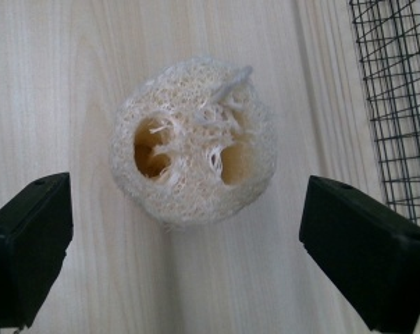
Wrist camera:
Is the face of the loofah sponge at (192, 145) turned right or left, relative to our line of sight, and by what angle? 7° right
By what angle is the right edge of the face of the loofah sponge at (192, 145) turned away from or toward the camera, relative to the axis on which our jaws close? 0°
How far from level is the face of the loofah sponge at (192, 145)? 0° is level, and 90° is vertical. 9°
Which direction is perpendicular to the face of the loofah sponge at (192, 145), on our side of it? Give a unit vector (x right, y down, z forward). [0.18, 0.08, -0.98]
